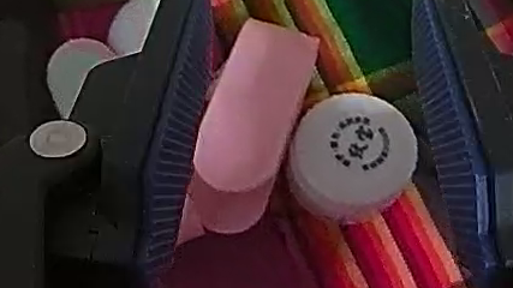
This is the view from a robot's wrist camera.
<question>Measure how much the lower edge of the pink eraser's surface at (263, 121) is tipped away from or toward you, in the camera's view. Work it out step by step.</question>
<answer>Normal (right, down, forward): x=0.06, y=-0.46, z=-0.89
Result: toward me by 29 deg</answer>
